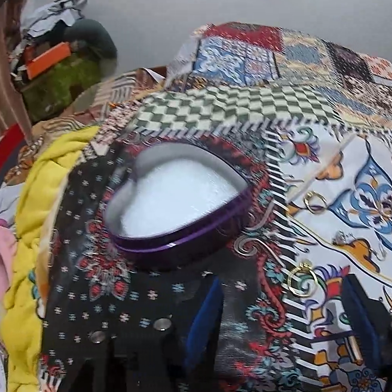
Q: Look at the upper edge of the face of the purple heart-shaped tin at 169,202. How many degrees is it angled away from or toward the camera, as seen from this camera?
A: Away from the camera by 42°.
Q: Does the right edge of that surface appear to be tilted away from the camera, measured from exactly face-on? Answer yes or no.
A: No.
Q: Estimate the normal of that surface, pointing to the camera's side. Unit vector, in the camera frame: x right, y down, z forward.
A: x=-0.13, y=-0.67, z=-0.73
